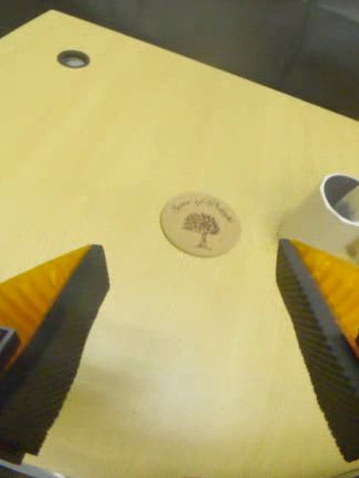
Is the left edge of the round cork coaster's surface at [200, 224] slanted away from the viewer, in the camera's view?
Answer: no
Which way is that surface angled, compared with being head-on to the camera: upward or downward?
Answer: upward
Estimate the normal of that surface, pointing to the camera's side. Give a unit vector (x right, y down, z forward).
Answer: x=0.27, y=-0.42, z=-0.86
